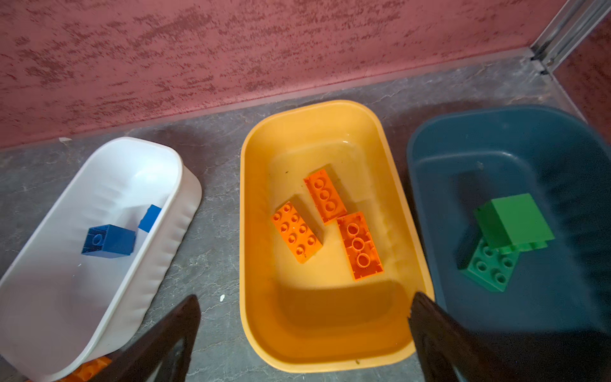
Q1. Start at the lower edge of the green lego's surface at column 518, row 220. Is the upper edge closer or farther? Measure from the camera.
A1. Farther

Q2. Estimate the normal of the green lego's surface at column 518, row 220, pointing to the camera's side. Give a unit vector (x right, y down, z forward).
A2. [-0.16, -0.37, -0.91]

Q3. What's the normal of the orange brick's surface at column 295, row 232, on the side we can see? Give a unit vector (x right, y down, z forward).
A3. [-0.19, -0.35, -0.92]

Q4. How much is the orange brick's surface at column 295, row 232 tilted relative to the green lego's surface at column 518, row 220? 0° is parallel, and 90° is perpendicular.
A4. 2 deg

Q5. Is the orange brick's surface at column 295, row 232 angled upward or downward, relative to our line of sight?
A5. Up

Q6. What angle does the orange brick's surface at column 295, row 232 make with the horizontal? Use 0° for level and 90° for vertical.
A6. 2 deg

